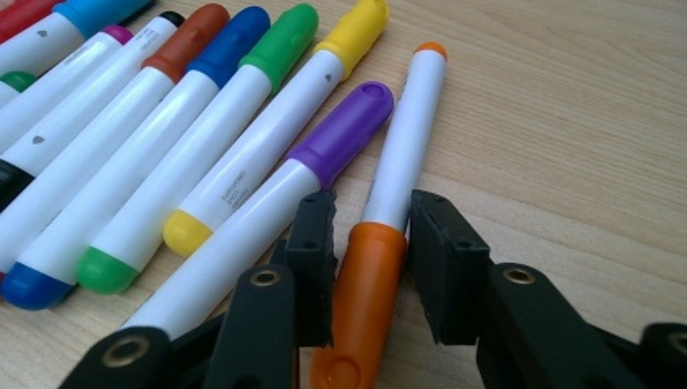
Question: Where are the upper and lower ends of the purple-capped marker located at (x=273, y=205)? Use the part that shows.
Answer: (x=385, y=86) and (x=145, y=343)

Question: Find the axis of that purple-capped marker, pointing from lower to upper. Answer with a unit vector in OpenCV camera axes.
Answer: [0.59, -0.70, 0.39]

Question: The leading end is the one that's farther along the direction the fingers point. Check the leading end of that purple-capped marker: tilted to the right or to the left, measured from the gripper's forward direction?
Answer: Right

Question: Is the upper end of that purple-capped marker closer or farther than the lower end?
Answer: Farther

